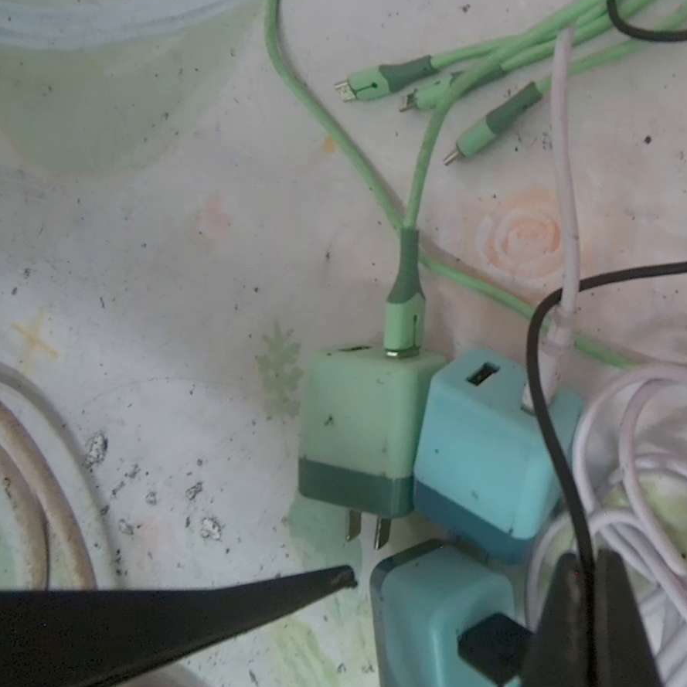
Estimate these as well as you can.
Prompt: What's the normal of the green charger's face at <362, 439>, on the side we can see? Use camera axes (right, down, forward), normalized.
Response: (-0.64, 0.08, -0.77)

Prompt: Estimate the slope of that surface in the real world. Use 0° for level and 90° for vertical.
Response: 1°

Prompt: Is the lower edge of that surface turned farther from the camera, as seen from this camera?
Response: Yes

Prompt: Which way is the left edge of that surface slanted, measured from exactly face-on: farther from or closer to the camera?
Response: Farther from the camera

